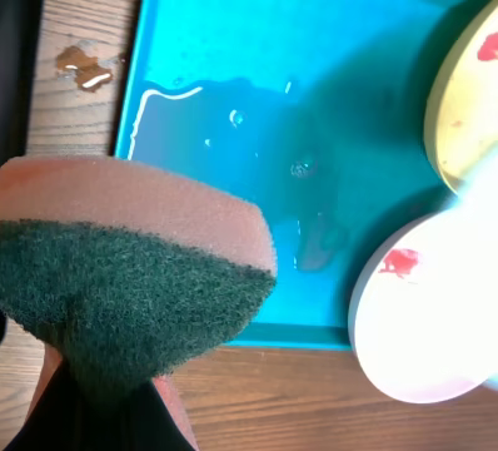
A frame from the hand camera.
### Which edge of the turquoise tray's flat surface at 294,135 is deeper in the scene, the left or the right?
The right edge

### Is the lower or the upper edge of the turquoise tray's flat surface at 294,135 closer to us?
The upper edge

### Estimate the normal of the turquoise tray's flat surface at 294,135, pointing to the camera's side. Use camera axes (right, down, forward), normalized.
x=0.47, y=0.33, z=-0.82

